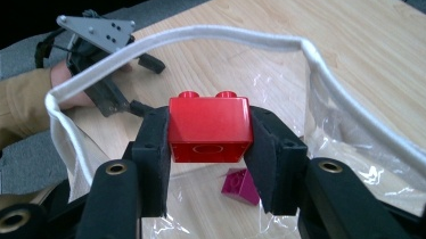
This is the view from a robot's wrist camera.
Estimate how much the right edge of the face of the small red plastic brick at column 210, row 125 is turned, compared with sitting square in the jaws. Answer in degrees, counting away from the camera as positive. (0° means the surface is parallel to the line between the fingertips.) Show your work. Normal (right, down, forward): [0.04, -0.43, -0.90]
Line between the fingertips: [0.99, 0.00, 0.11]
Result: -3
